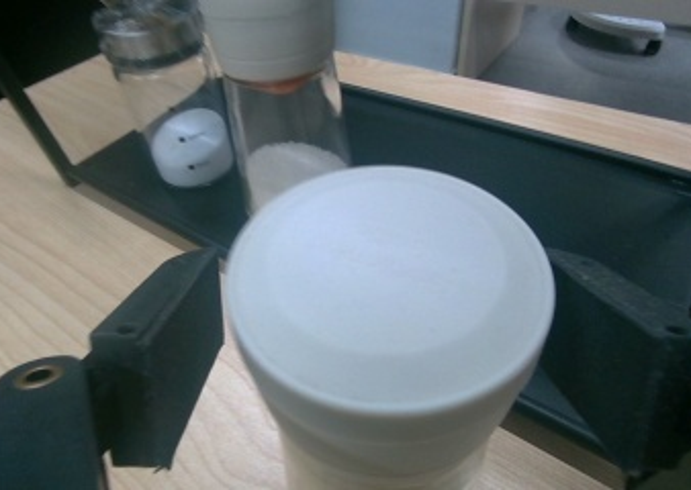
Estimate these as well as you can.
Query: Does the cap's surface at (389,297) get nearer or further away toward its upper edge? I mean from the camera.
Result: further away
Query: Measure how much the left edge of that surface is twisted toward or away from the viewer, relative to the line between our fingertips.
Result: away from the viewer by 5 deg
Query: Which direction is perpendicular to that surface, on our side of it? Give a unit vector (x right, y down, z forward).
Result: x=-0.06, y=-0.69, z=-0.73
